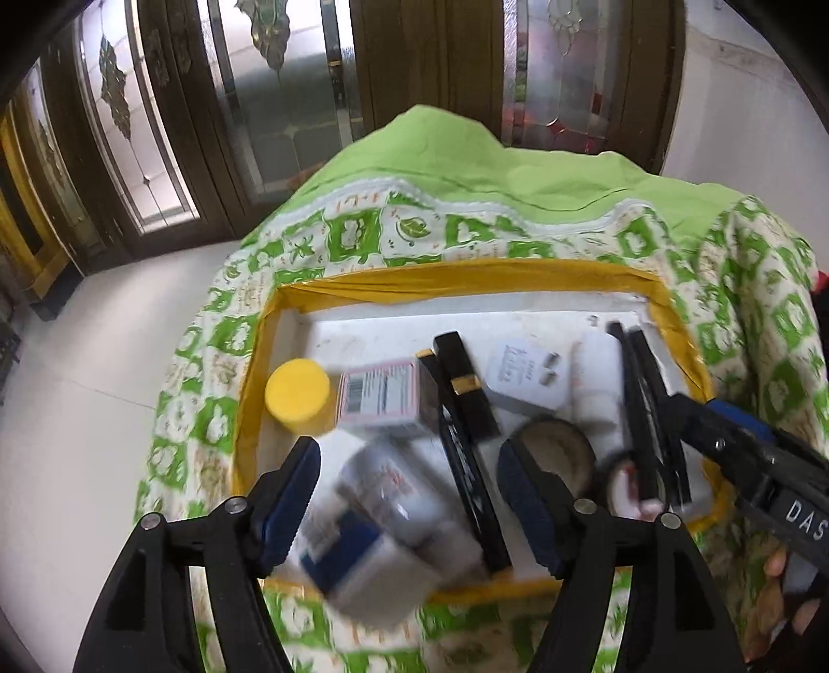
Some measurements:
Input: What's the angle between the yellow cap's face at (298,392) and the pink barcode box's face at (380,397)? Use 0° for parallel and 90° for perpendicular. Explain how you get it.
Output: Normal (right, down, forward): (0.02, -0.53, -0.85)
Other normal: (-0.33, -0.48, -0.81)
Result: 20 degrees
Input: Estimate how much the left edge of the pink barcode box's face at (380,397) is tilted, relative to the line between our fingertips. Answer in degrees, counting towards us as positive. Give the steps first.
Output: Normal (right, down, forward): (-0.33, -0.48, -0.81)
Line between the fingertips: (1.00, 0.01, 0.03)
Result: -21
